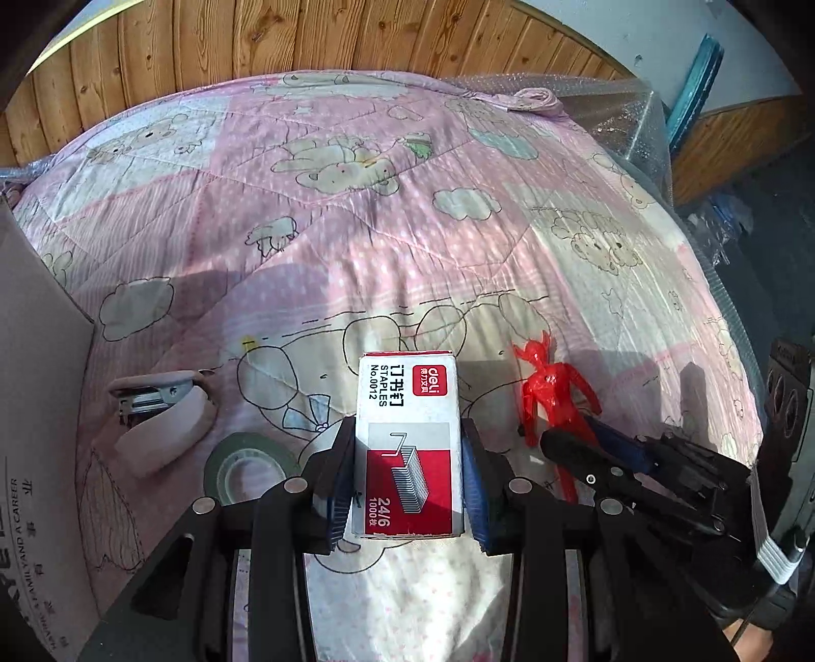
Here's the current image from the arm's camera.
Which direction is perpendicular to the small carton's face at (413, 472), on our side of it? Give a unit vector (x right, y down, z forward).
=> (0.00, -0.45, -0.89)
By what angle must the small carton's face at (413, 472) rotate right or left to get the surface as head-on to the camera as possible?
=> turn it 1 degree left
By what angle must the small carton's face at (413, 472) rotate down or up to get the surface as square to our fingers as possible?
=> turn it 40 degrees down
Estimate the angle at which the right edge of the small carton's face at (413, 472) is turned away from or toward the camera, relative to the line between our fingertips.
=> 1 degree toward
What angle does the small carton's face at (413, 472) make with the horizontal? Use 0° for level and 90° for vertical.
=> 13 degrees
